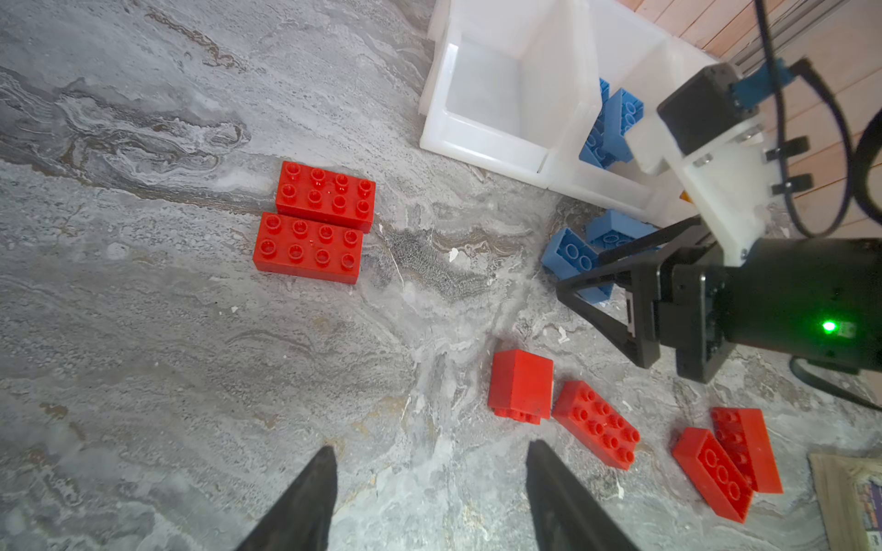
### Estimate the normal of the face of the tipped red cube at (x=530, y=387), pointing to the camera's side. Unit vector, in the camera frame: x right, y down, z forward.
x=0.34, y=-0.31, z=-0.89

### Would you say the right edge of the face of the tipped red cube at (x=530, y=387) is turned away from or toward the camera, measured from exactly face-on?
Away.

